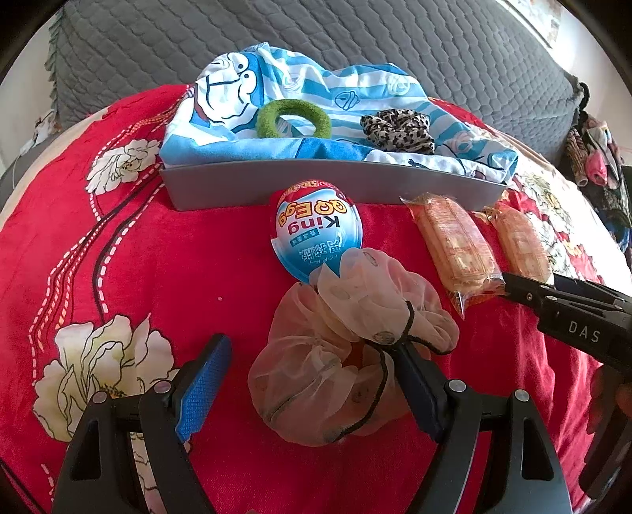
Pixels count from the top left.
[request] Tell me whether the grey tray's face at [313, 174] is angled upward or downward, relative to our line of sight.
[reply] downward
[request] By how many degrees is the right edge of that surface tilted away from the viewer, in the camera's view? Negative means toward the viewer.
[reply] 8
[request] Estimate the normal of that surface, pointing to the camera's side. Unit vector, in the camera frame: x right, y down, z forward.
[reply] (0.12, 0.77, -0.62)
